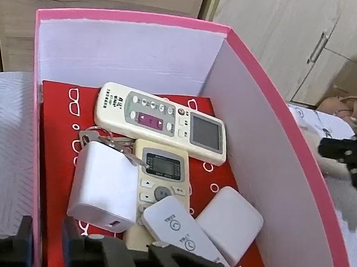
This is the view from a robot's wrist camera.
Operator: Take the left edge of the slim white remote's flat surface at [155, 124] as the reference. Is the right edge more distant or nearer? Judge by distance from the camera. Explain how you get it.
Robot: Normal (right, down, forward): (0.45, -0.49, -0.75)
Result: more distant
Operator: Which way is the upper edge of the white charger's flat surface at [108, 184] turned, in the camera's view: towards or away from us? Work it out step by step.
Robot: Normal (right, down, forward): (0.61, -0.55, -0.58)
Result: away
